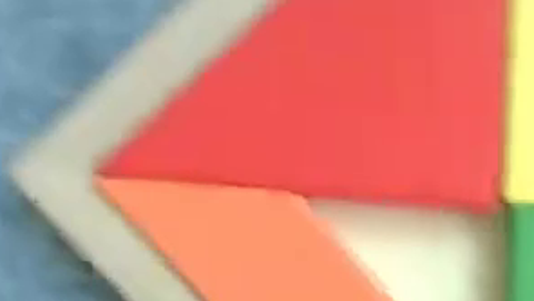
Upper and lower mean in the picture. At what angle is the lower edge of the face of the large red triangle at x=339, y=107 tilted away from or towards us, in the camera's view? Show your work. Normal (right, down, forward): (-0.20, -0.18, -0.96)
Result: towards us by 13°
